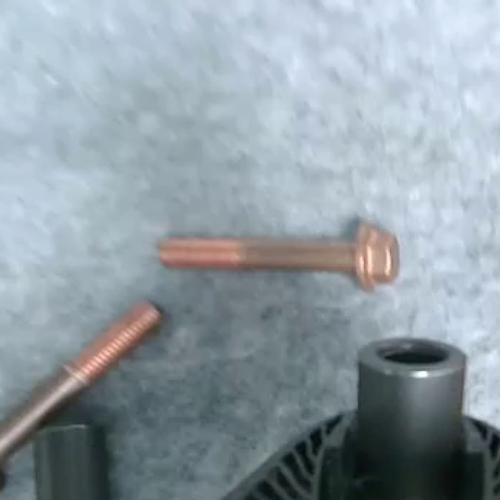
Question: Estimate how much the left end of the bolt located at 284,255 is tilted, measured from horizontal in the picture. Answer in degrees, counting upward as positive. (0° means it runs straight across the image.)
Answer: 1

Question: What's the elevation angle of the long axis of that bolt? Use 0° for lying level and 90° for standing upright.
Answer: 6°

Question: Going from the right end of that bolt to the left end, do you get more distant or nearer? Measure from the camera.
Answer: more distant

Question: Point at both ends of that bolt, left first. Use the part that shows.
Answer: 160,252 and 397,257

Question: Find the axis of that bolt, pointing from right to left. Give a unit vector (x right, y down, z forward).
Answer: [-0.90, -0.01, 0.44]

